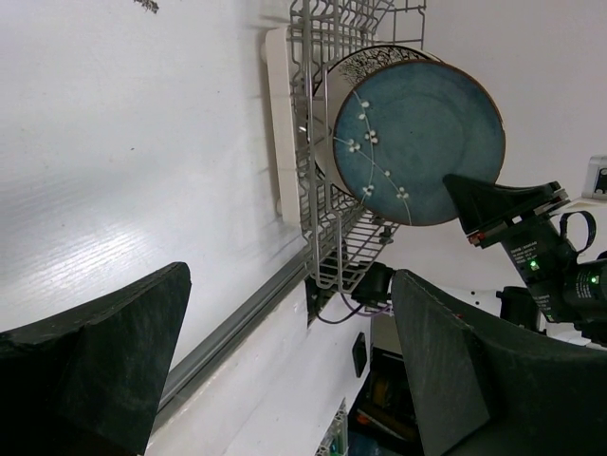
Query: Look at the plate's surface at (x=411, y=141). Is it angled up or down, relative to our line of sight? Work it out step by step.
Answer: Normal (right, down, forward): x=-0.38, y=0.42, z=-0.83
Result: down
